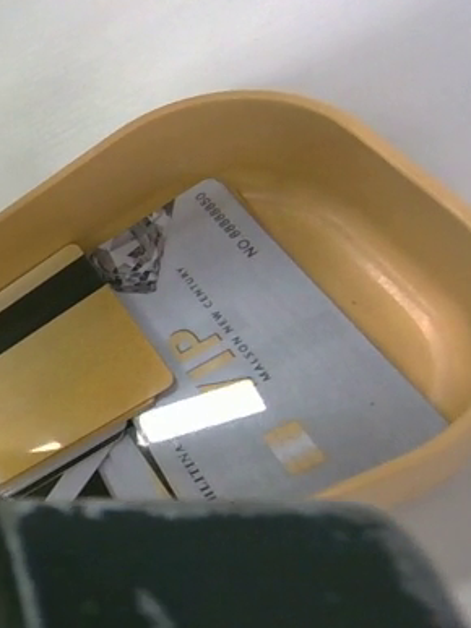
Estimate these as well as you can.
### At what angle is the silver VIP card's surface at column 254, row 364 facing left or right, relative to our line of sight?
Left by 8 degrees

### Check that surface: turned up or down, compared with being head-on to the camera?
Up

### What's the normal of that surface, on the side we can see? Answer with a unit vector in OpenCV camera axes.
[-0.15, -0.35, -0.92]

